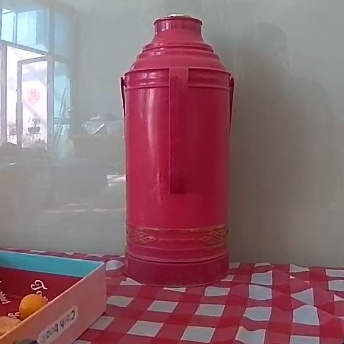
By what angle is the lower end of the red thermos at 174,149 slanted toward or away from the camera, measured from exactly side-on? 3° away
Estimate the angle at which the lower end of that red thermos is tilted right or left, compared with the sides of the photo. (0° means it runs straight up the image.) 1° right
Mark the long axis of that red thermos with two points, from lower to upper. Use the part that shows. 178,284 and 172,14
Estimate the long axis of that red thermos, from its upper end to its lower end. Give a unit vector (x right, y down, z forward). [0.03, 0.99, 0.10]
